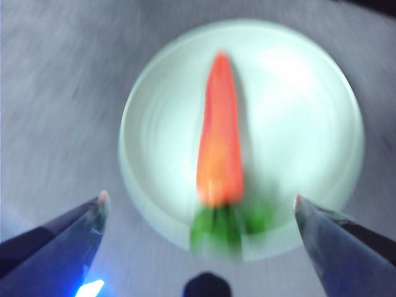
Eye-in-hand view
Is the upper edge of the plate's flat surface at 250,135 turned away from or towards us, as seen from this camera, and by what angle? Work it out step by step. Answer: Normal (right, down, forward): (-0.22, -0.13, -0.97)
Result: 10 degrees away
